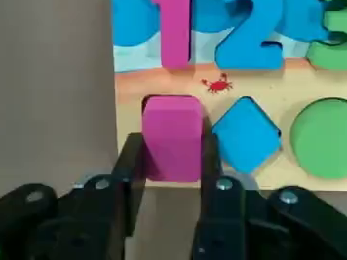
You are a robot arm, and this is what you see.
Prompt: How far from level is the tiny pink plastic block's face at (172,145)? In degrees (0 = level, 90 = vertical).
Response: 4°

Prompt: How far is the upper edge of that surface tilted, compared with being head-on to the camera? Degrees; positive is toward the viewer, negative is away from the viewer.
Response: 25

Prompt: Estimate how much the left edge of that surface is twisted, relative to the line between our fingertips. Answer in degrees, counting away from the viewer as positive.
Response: 0

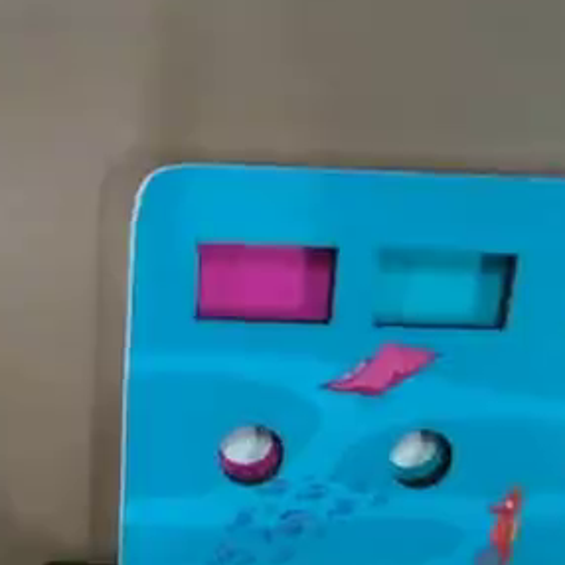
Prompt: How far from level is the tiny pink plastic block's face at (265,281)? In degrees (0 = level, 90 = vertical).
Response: 2°

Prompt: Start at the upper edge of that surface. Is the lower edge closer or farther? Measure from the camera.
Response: Farther

